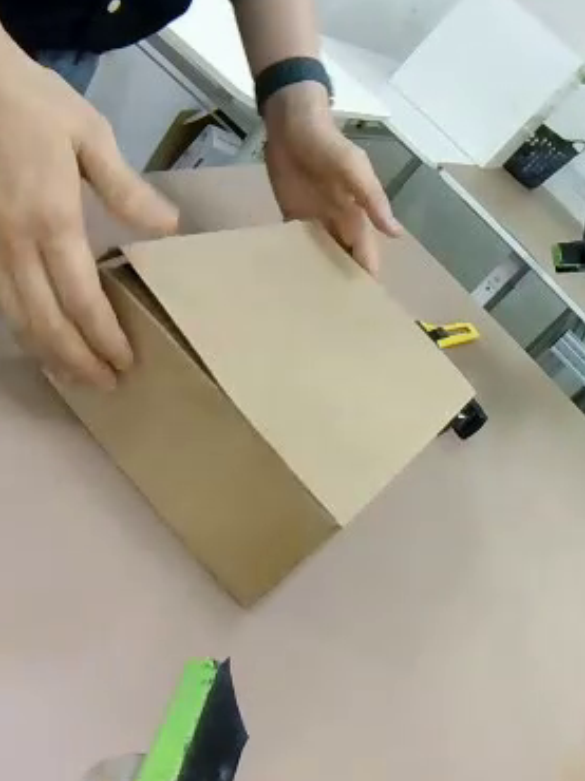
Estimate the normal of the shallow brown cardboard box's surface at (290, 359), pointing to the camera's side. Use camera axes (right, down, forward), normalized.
x=0.60, y=-0.62, z=-0.51

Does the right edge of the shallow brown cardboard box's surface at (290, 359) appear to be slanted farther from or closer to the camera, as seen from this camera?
farther from the camera

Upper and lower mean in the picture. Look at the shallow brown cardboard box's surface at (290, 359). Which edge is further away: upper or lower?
the upper edge

